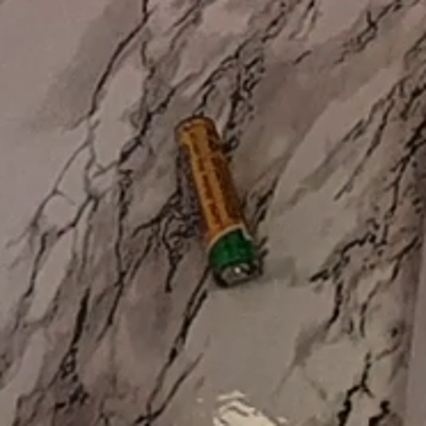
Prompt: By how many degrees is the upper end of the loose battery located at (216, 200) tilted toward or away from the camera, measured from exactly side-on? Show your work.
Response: Ends: upper (191, 117); lower (242, 282)
Axis, lower to upper (right, down, forward): [-0.24, -0.78, 0.58]
Result: away by 37°

